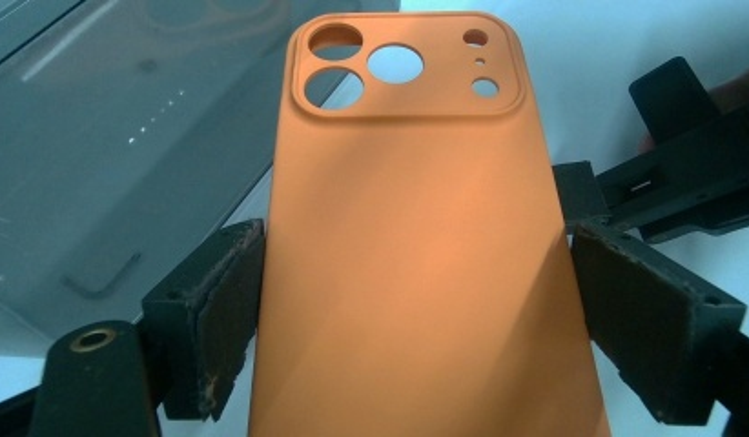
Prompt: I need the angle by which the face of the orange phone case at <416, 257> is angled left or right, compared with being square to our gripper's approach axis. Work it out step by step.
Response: Normal (right, down, forward): x=0.01, y=-0.35, z=-0.94
Fingers: x=0.02, y=-0.30, z=0.95
Result: Right by 2°.

